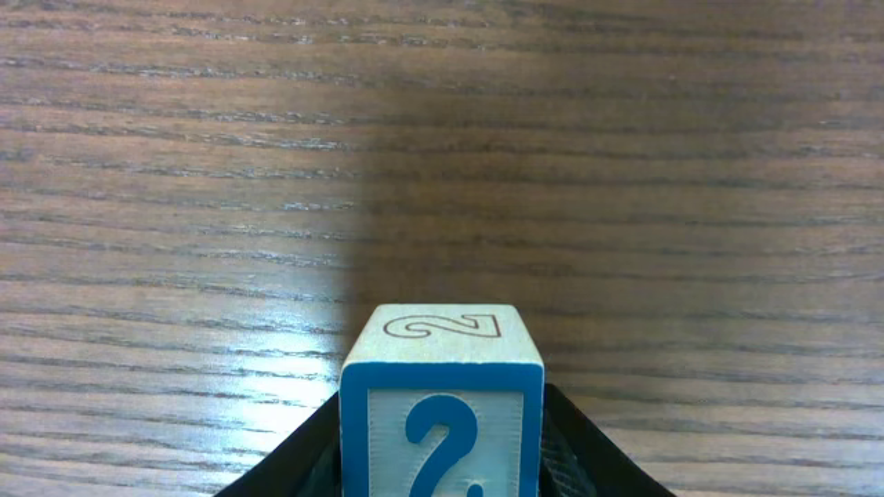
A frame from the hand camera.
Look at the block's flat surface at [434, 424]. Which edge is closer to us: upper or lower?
the upper edge

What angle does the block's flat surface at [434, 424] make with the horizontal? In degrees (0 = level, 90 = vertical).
2 deg

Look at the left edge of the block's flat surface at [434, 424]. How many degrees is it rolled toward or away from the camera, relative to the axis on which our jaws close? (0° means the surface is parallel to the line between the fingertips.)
1 deg toward the camera

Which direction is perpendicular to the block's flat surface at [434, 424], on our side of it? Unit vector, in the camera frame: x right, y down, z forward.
(0.01, 0.12, -0.99)

